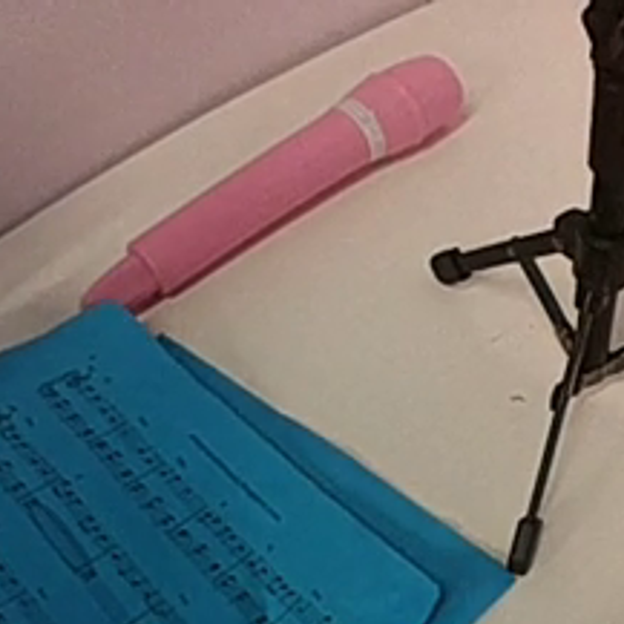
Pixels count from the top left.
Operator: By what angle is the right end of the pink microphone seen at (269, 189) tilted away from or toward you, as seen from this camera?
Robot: 21° away
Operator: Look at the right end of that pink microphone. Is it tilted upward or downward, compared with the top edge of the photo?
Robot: up
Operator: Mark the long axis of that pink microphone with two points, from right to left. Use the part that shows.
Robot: (457, 75) and (90, 313)
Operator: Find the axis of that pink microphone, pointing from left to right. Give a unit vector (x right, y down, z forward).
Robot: [0.77, -0.56, 0.31]
